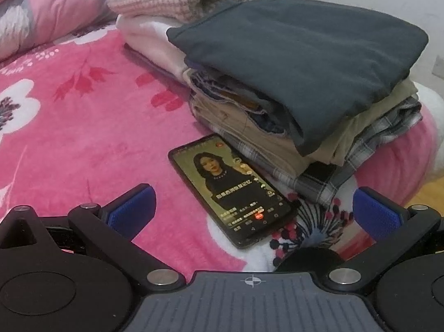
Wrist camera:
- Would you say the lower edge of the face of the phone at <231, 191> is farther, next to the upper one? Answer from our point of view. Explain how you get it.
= Normal (right, down, forward): (-0.06, -0.71, -0.70)
Result: No
